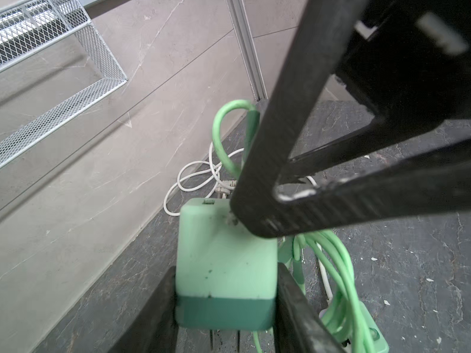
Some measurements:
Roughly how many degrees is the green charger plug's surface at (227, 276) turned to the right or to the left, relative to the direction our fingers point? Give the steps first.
Normal (right, down, forward): [0.04, 0.06, -1.00]
Fingers: [-0.05, -0.49, 0.87]
Result: 1° to the left.
